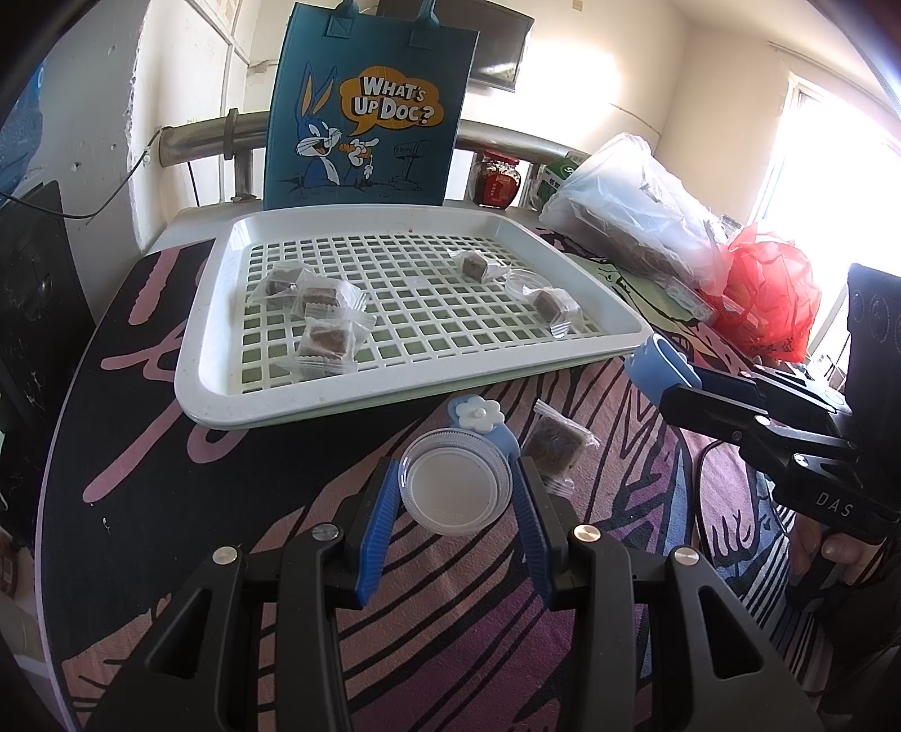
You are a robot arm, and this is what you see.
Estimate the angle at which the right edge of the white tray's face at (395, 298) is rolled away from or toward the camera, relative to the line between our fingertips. away by 11 degrees
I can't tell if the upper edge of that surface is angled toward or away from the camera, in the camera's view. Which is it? away
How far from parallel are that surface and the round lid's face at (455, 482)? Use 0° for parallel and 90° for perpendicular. 20 degrees
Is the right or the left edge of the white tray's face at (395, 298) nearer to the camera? left
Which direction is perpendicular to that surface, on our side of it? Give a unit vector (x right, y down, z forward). (0.20, -0.74, -0.64)
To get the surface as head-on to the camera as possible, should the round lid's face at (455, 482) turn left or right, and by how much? turn it left by 9 degrees
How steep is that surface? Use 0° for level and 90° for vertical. 20 degrees
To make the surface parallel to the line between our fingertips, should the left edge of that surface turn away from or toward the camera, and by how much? turn it away from the camera by 8 degrees
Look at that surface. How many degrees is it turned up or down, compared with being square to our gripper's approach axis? up by 42 degrees
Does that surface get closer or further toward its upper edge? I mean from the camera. further
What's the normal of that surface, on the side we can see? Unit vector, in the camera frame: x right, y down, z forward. (0.14, -0.48, -0.87)
